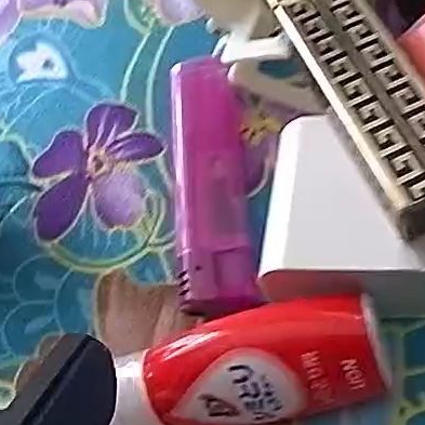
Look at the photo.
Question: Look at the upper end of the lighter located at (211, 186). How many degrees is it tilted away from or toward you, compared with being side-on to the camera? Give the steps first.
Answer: Ends: upper (203, 57); lower (223, 314)
Axis, lower to upper (right, down, forward): [-0.07, -0.84, 0.54]
Result: Away by 36°

